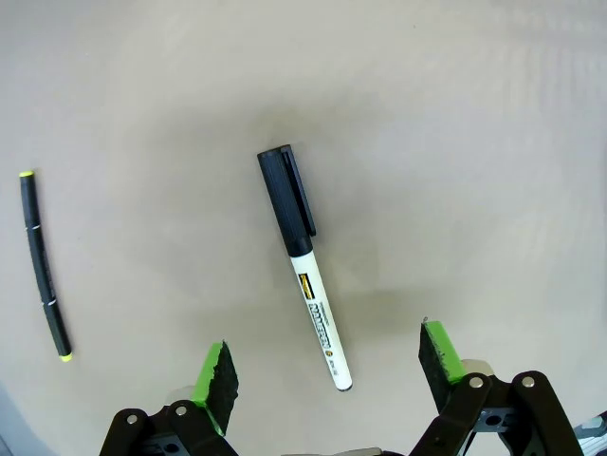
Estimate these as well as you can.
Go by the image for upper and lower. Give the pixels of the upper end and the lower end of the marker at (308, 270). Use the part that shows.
(273, 148) and (343, 391)
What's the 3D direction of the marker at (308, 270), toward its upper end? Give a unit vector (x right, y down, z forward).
(-0.26, -0.92, -0.29)
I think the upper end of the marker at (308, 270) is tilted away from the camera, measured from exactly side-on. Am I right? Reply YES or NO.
NO
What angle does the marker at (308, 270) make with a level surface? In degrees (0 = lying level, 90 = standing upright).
3 degrees
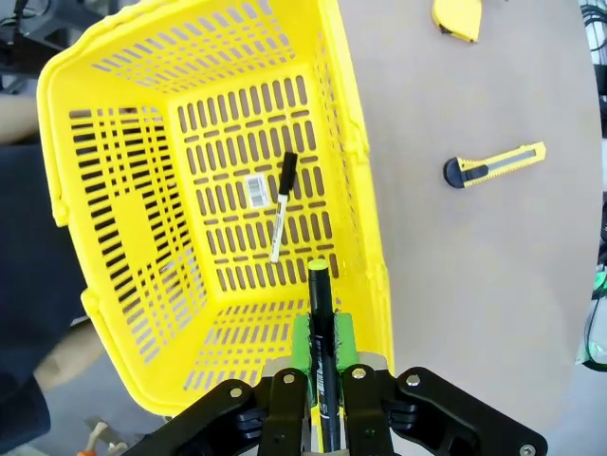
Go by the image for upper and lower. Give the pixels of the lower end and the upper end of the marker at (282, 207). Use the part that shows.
(272, 262) and (291, 152)
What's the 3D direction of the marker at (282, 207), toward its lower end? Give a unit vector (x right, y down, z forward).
(-0.18, 0.93, 0.32)
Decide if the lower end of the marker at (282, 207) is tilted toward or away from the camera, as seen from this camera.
away
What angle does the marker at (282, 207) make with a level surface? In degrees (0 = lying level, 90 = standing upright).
2 degrees
